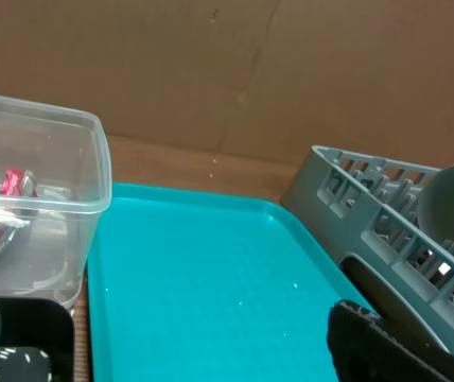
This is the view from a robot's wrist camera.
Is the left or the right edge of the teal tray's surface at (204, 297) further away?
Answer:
right
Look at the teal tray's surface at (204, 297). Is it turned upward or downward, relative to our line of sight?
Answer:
up
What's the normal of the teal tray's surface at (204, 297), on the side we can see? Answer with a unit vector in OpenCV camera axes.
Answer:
[0.35, -0.83, -0.44]
